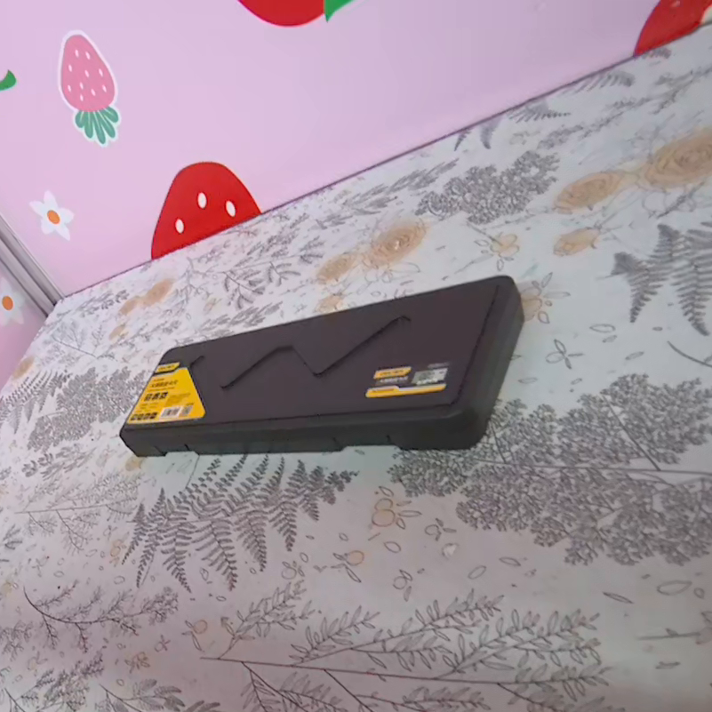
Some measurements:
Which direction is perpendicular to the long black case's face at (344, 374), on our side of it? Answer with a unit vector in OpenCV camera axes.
(-0.41, -0.70, -0.59)
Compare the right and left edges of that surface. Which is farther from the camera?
the left edge
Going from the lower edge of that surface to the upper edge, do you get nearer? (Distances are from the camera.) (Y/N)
N
